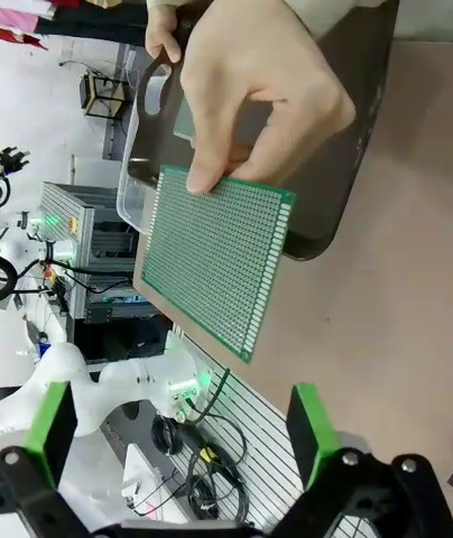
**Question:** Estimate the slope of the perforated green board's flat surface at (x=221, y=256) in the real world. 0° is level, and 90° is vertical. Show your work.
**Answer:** Normal (right, down, forward): (-0.70, -0.01, -0.71)
Up: (-0.78, 0.00, -0.63)
Result: 6°

